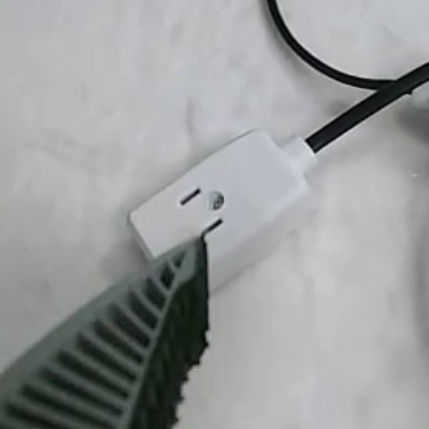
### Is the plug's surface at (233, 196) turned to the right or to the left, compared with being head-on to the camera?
To the left.

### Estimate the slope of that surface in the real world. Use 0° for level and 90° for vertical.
3 degrees.

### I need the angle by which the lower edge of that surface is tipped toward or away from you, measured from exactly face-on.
Toward me by 21 degrees.

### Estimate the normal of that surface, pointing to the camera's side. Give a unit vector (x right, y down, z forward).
(-0.19, -0.33, -0.92)

